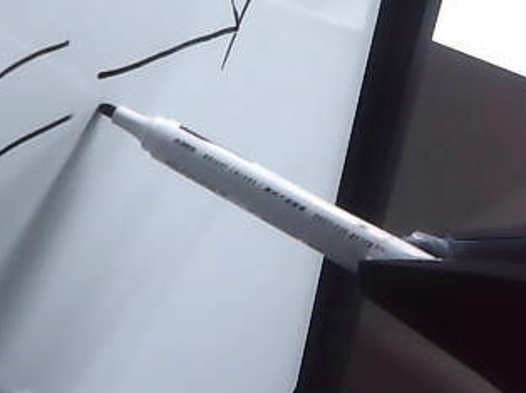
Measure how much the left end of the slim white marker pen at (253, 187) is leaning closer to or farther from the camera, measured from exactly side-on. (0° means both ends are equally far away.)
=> 12° farther from the camera
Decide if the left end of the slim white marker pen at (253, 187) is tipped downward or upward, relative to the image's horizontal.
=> upward
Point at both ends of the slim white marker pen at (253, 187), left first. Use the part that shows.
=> (100, 104) and (421, 278)
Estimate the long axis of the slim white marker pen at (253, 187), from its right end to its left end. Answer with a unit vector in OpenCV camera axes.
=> (-0.86, -0.47, 0.18)
